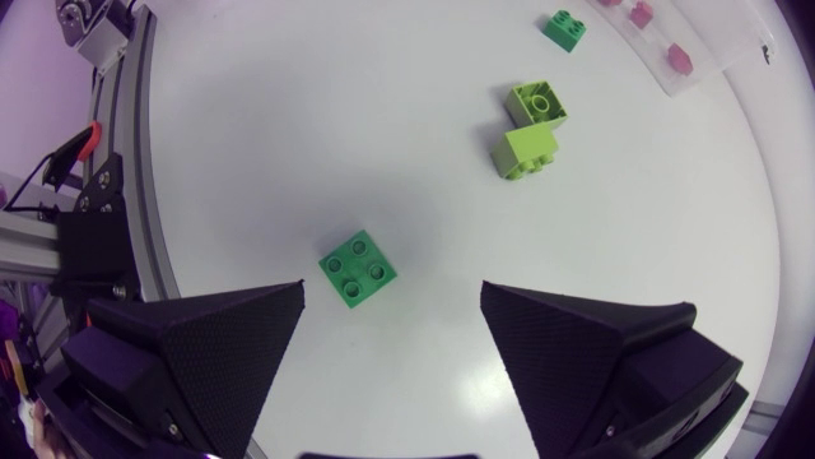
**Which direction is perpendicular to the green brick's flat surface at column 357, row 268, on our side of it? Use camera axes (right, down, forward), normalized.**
x=-0.01, y=-0.11, z=-0.99

